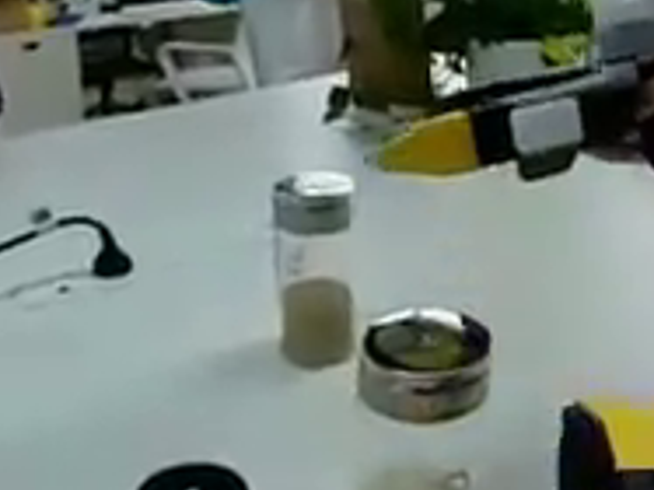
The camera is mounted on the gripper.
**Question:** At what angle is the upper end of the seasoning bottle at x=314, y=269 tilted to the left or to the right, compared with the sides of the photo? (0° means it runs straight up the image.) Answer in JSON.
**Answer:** {"direction": "left", "degrees": 1}

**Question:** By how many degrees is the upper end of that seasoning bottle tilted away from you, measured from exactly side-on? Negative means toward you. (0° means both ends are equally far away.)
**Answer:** -25

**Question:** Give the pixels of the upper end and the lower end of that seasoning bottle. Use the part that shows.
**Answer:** x=312, y=172 and x=316, y=365

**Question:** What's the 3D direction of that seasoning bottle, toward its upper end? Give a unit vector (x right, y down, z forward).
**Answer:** [-0.02, -0.92, -0.39]

